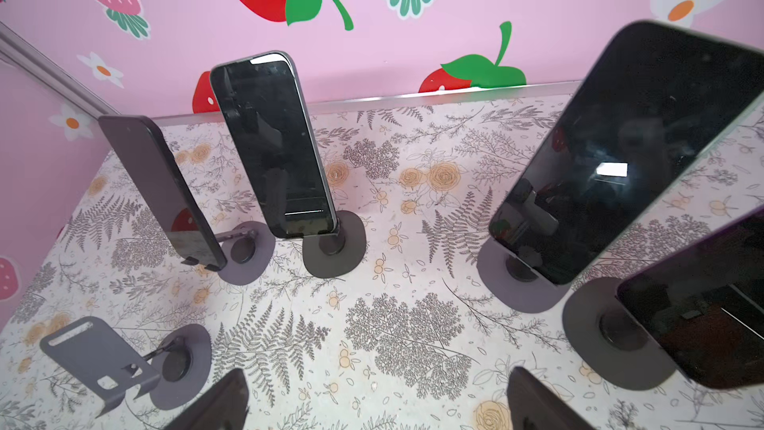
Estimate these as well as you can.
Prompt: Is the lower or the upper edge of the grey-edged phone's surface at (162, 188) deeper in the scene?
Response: lower

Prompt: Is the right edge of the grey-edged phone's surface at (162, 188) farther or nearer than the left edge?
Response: nearer

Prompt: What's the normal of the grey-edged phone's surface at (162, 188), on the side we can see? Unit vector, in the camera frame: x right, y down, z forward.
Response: [-0.35, 0.52, -0.78]

